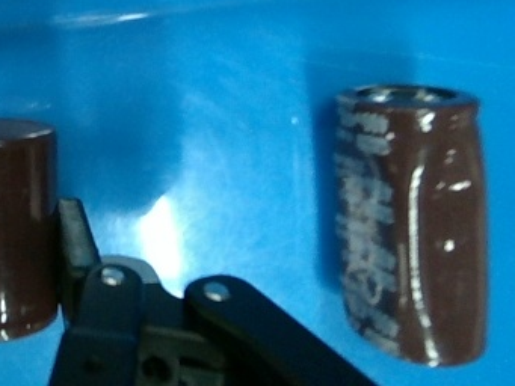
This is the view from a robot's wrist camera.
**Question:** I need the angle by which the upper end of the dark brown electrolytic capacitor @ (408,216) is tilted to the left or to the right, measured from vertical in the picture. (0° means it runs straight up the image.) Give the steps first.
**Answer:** Ends: upper (401,85); lower (417,362)
Result: left by 3 deg

